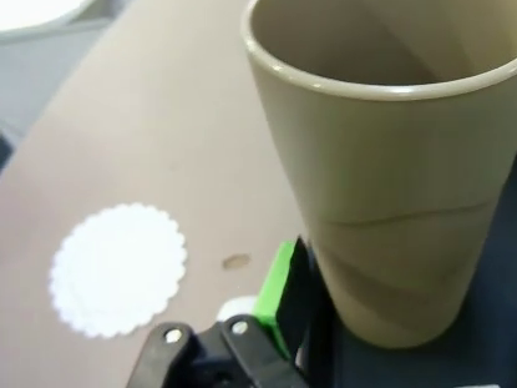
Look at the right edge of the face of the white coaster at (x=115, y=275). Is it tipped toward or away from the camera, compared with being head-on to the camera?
toward the camera
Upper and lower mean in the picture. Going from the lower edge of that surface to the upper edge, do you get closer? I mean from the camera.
no
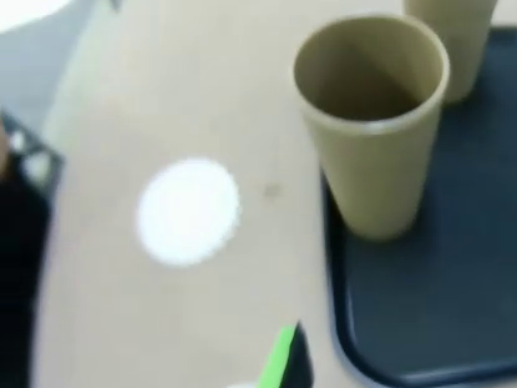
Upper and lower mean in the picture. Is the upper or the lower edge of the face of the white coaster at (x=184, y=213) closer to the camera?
the lower edge
